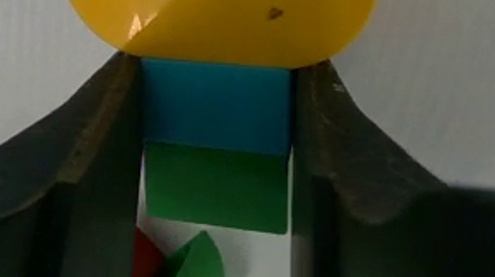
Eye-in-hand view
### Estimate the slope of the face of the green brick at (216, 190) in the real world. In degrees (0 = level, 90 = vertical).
8 deg.

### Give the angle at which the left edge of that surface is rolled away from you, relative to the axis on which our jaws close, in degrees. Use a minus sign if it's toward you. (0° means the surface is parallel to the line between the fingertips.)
8

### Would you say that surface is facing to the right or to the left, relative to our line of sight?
Left.

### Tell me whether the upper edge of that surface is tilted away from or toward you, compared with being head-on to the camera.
Toward.

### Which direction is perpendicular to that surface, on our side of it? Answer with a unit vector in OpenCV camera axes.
x=-0.13, y=0.54, z=-0.83

